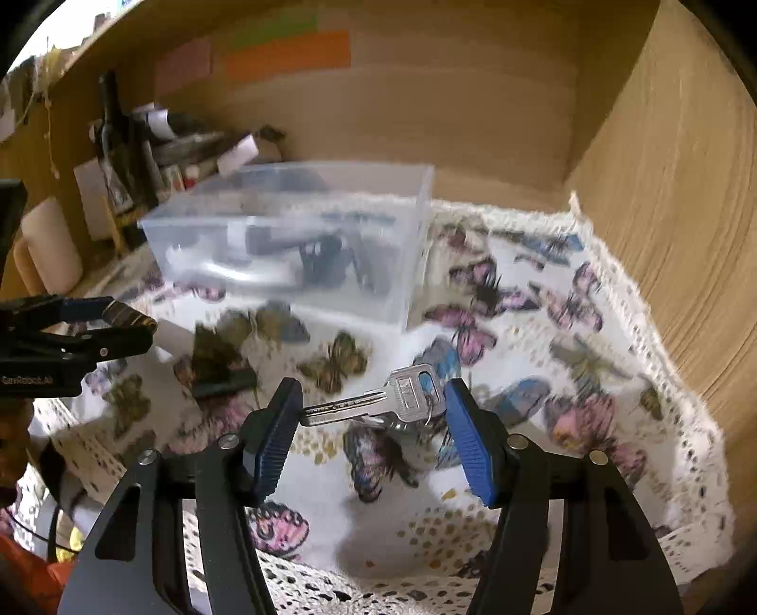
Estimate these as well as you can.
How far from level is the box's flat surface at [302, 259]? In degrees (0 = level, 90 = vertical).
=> 88°.
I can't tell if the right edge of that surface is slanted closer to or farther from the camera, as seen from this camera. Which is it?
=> Closer.
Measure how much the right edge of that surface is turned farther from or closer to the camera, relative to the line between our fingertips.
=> Closer by 16°.
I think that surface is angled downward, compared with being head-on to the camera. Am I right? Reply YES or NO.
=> YES
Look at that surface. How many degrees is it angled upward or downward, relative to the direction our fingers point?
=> Down by 30°.
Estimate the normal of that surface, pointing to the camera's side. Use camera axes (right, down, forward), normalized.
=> [-0.25, 0.67, -0.70]
